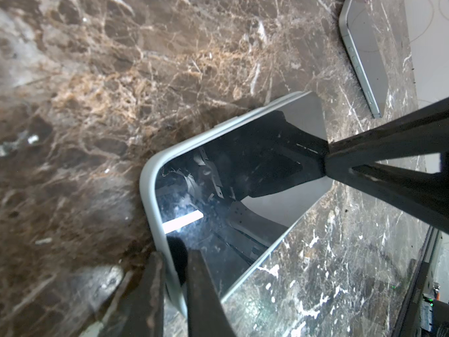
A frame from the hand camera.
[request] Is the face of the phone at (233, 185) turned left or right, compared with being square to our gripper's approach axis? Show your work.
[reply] Normal (right, down, forward): [0.70, 0.01, -0.71]
Fingers: [-0.20, -0.56, 0.81]
Result: right
